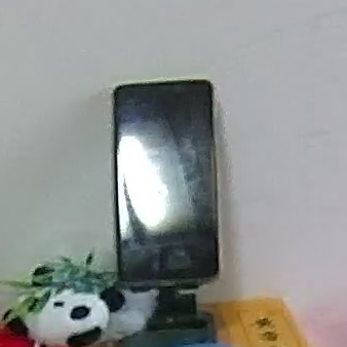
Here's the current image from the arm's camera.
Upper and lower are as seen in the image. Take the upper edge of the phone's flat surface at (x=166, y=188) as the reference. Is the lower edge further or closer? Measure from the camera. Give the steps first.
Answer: Normal (right, down, forward): (0.03, -0.29, -0.96)
Result: closer
